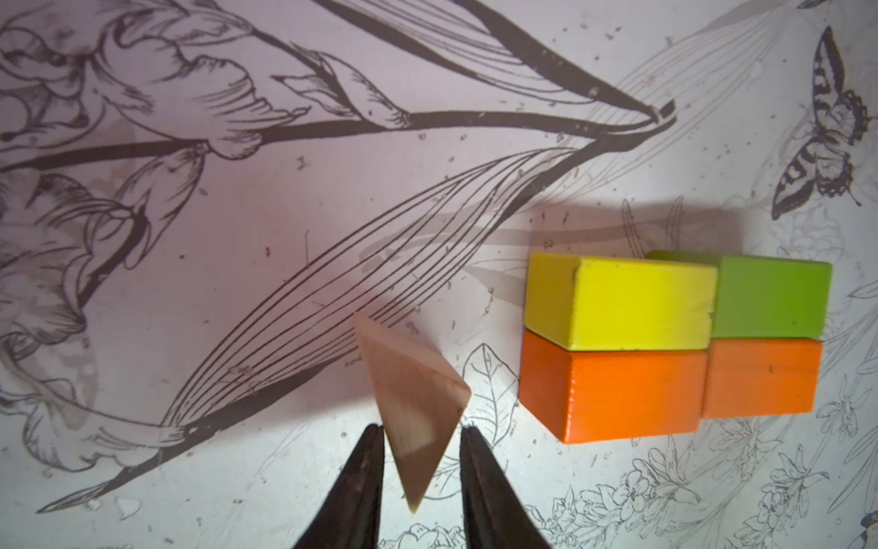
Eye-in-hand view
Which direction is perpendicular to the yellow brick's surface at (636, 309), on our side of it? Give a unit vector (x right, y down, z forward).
[0.25, 0.12, -0.96]
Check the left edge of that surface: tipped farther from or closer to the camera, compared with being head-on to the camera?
Closer.
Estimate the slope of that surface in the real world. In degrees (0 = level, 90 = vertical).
1 degree.
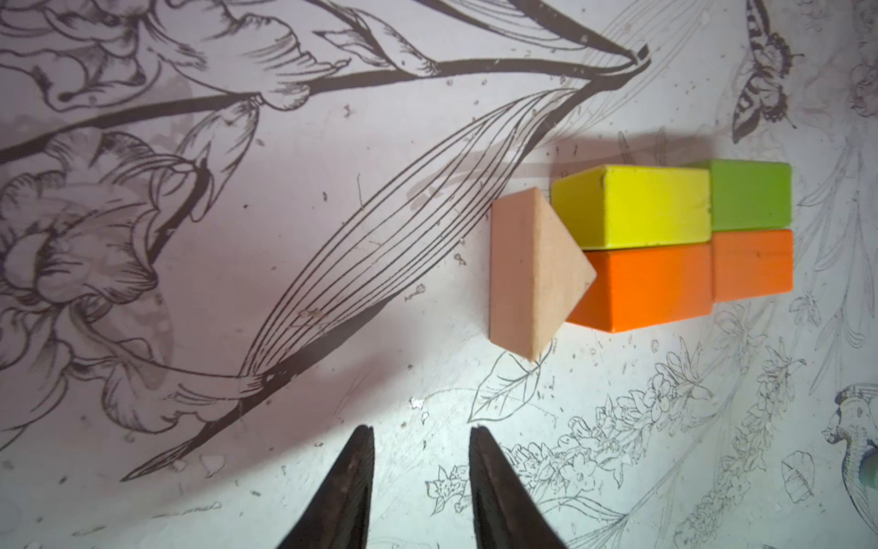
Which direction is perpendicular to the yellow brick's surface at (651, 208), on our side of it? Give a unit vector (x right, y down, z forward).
[0.35, 0.06, -0.94]
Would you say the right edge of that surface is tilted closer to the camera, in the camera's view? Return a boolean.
False
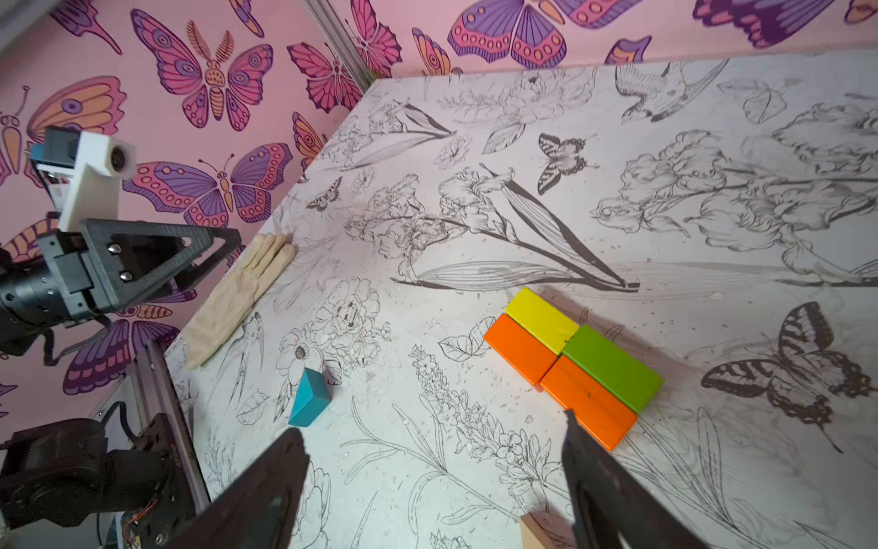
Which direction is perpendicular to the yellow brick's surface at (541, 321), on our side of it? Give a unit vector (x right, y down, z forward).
[-0.43, -0.46, -0.78]
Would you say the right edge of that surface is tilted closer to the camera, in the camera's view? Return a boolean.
True
